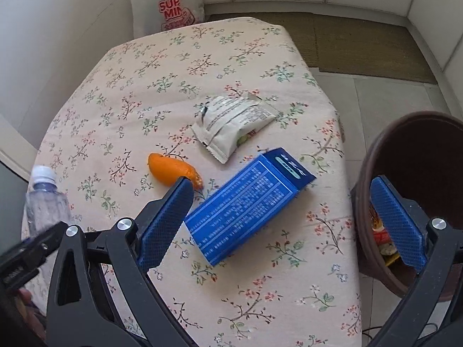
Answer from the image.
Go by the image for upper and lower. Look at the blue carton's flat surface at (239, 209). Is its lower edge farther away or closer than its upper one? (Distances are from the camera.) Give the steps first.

Normal (right, down, forward): x=-0.21, y=-0.36, z=-0.91
Result: closer

